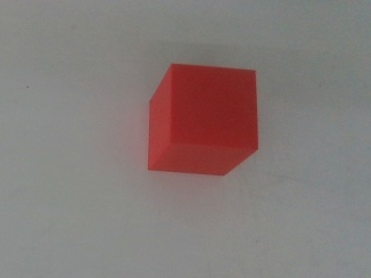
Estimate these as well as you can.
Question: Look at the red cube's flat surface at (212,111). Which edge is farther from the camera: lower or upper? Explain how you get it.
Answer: Normal (right, down, forward): [0.26, -0.35, -0.90]
Result: The upper edge.

